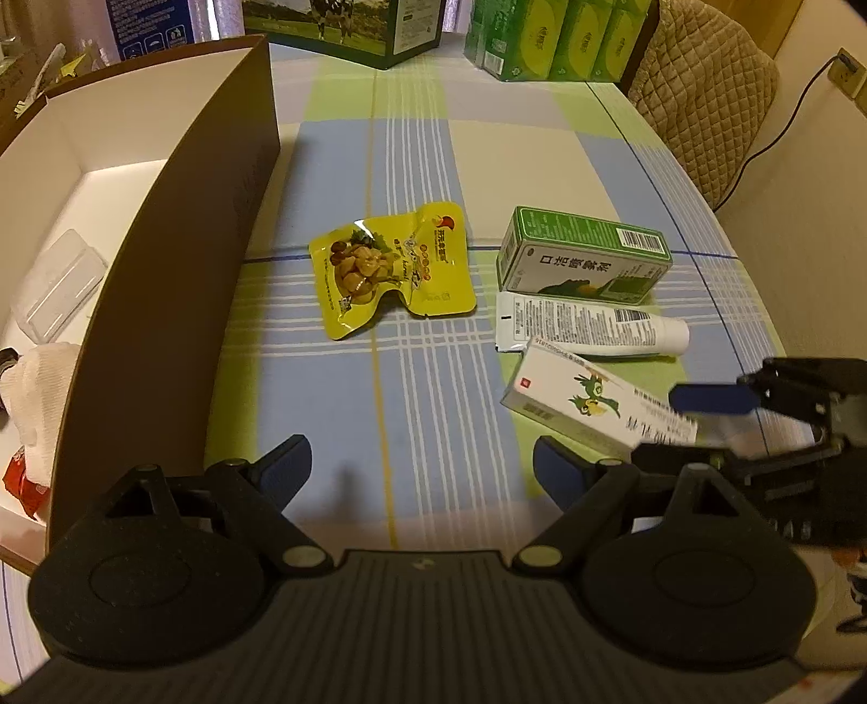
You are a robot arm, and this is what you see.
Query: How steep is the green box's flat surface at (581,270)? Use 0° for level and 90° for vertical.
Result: 87°
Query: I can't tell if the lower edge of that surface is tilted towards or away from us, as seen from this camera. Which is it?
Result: Away
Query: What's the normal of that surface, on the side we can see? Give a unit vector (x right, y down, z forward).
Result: x=0.01, y=0.88, z=-0.47
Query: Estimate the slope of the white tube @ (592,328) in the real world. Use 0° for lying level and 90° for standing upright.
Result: 13°
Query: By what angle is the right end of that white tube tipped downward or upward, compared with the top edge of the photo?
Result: 9° down
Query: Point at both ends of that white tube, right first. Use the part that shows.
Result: (688,343) and (495,314)
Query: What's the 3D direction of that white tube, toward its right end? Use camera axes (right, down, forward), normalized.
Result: x=0.98, y=0.14, z=-0.16
